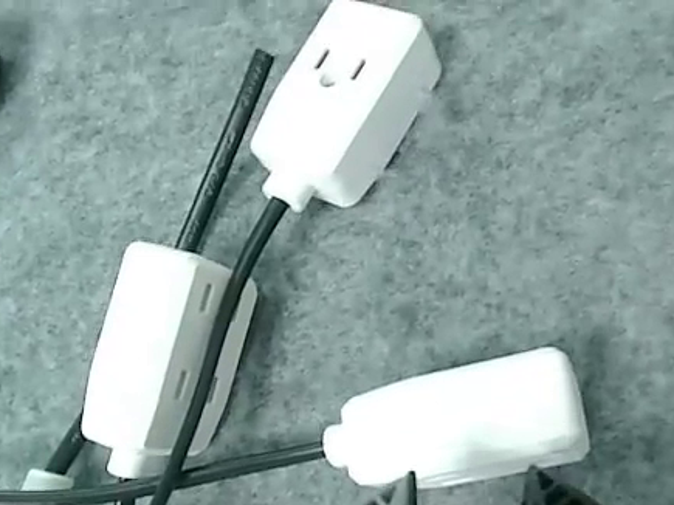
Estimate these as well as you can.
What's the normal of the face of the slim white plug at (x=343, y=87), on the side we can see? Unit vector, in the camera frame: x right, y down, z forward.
x=-0.40, y=-0.37, z=-0.84
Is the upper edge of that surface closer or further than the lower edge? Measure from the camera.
Further.
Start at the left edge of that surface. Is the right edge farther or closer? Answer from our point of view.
Closer.
